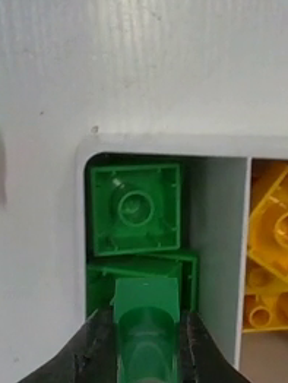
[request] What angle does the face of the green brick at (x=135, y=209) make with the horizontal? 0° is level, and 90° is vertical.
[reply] 5 deg.
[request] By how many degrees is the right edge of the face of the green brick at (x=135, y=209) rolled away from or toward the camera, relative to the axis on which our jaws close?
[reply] 13 deg away.
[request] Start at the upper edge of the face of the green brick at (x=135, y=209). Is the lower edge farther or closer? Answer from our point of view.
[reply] Farther.
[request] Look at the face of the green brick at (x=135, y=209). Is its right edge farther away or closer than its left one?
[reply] Farther away.
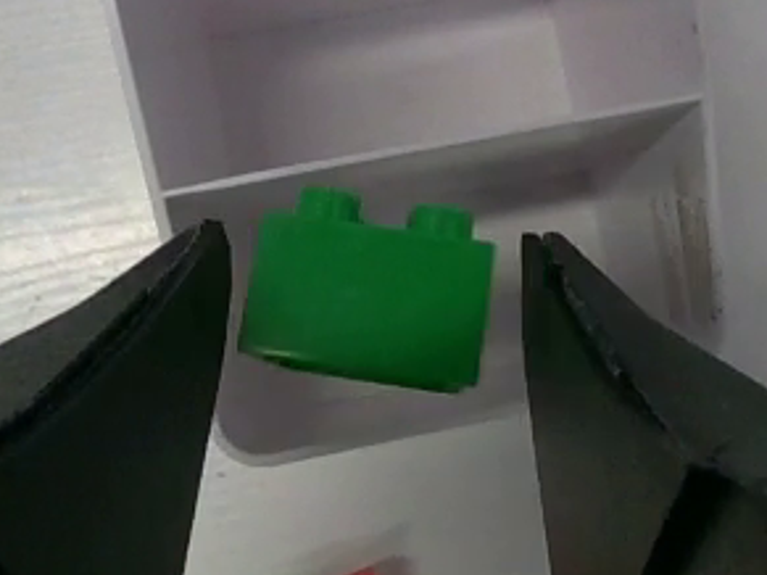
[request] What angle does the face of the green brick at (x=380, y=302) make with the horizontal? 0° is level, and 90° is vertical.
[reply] 8 deg.
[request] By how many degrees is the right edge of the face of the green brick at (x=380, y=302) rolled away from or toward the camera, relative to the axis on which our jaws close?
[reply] 6 deg toward.
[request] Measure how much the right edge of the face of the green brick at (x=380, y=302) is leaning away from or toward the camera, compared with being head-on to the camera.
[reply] 8 deg toward.
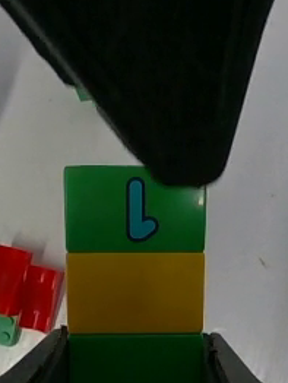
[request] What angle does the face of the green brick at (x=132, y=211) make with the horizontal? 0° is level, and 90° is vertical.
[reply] 12 deg.
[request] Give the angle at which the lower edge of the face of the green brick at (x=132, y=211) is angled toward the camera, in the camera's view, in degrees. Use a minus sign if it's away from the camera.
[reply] -4
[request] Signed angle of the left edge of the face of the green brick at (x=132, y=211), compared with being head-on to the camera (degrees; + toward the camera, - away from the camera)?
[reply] 1
